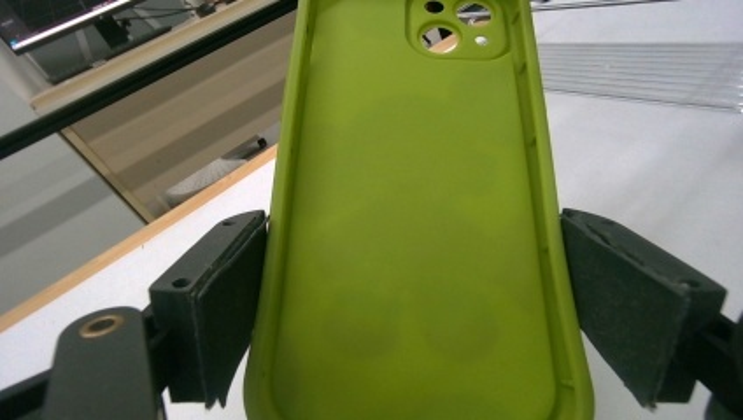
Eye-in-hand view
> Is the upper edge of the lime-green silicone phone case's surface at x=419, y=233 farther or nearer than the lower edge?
farther
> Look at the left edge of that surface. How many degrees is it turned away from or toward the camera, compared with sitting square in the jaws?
1 deg away from the camera
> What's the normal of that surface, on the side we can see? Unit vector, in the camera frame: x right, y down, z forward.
(-0.02, -0.35, -0.94)
